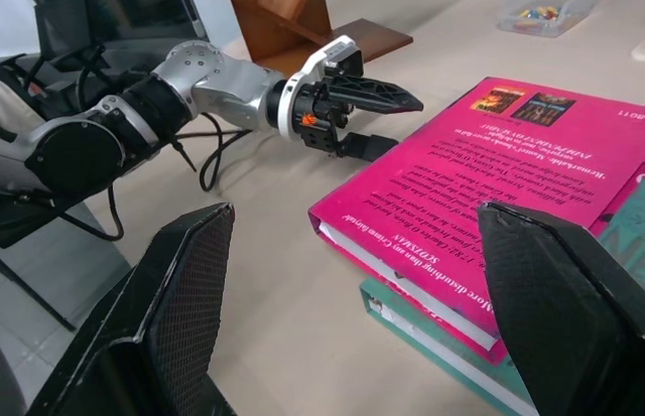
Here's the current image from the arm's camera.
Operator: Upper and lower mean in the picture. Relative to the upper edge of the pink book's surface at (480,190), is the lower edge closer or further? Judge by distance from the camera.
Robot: Closer.
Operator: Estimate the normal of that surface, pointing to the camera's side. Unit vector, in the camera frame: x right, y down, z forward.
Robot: x=-0.25, y=-0.69, z=-0.68
